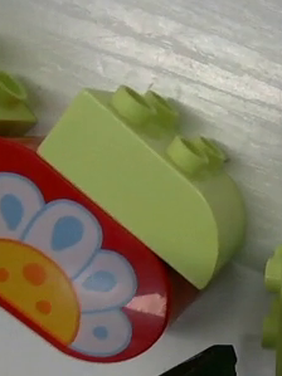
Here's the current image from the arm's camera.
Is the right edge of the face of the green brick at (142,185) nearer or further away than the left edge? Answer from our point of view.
nearer
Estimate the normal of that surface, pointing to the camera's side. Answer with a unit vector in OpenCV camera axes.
(-0.34, 0.08, -0.94)
